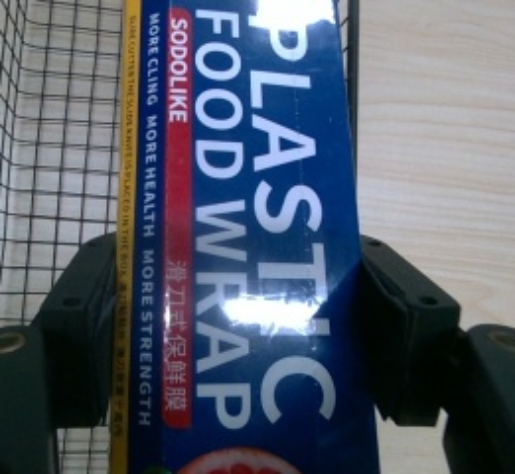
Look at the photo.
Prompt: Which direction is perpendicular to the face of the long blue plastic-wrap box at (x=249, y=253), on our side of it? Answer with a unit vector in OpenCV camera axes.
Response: (0.25, -0.22, -0.94)

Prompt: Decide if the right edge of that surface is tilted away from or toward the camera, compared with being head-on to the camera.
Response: Away.

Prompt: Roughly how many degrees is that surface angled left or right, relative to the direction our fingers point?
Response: 7 degrees right.

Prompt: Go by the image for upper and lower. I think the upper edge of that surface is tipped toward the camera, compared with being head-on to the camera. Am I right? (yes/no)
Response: No.

